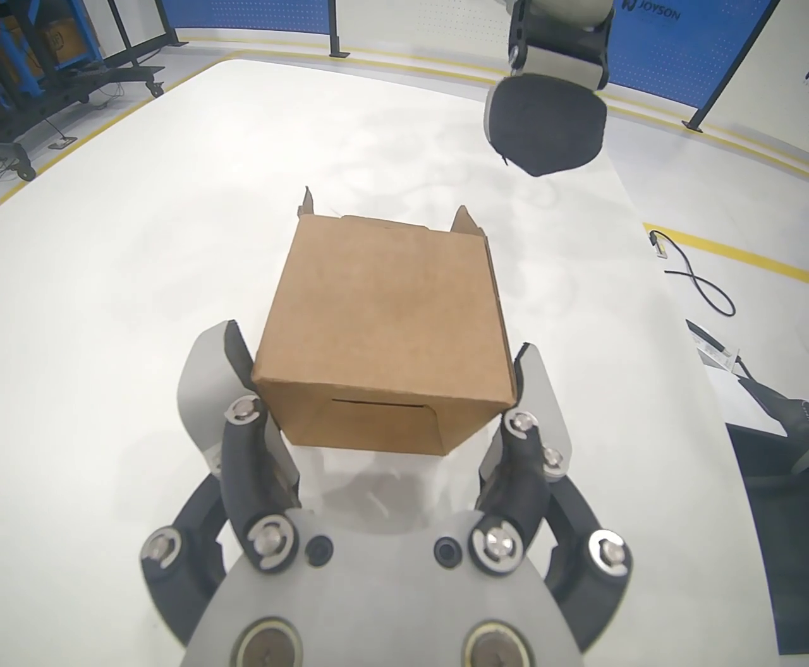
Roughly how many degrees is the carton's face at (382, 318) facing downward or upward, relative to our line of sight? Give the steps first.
Normal (right, down, forward): [0.13, -0.55, -0.82]
Result: up by 36 deg
